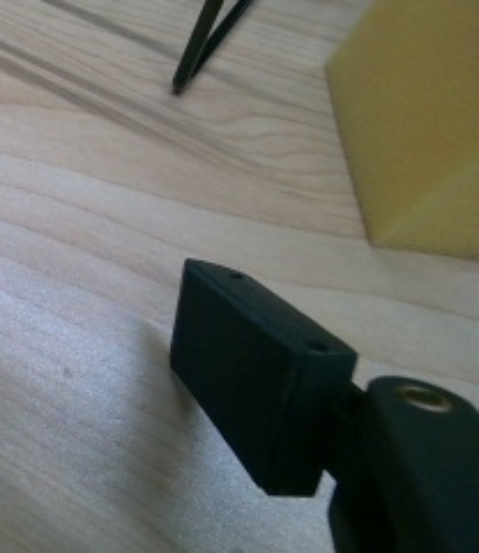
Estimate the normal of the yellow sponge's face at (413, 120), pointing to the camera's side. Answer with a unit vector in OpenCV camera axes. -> (-0.91, -0.13, -0.39)
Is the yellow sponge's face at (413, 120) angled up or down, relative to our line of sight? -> up
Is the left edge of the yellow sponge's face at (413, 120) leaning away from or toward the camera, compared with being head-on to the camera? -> away
